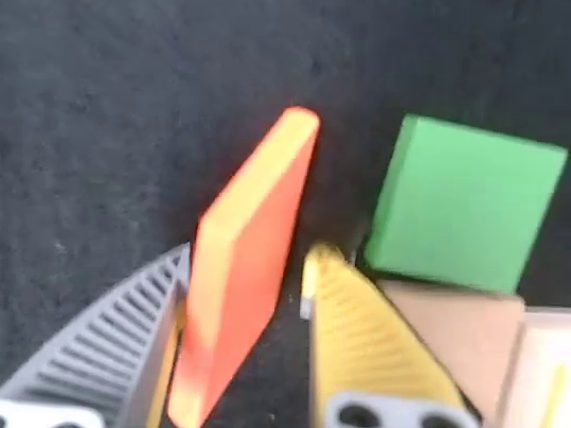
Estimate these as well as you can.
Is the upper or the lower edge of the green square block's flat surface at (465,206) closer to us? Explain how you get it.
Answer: Normal (right, down, forward): [0.01, 0.25, -0.97]
Result: upper
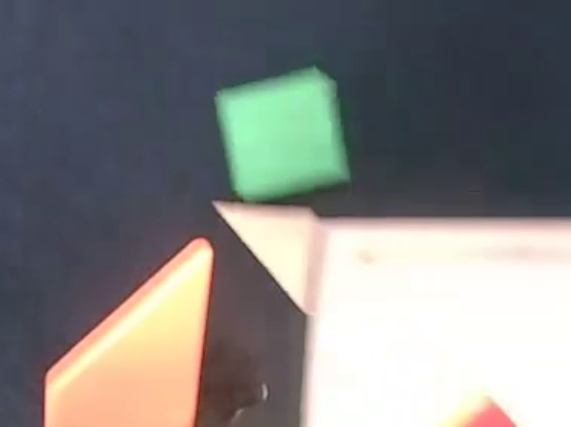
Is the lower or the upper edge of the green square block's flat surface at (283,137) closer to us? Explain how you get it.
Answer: Normal (right, down, forward): [0.13, -0.26, -0.96]
Result: lower
